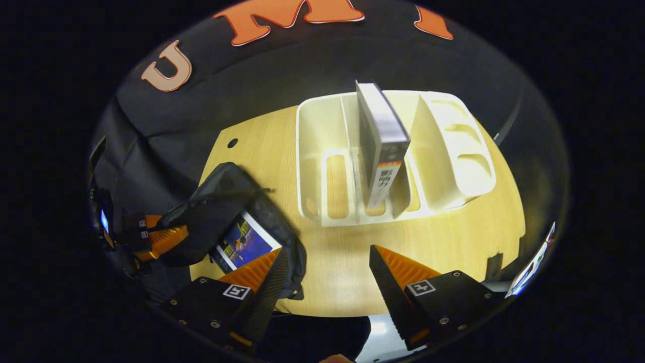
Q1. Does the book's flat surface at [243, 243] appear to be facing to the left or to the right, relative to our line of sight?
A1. left

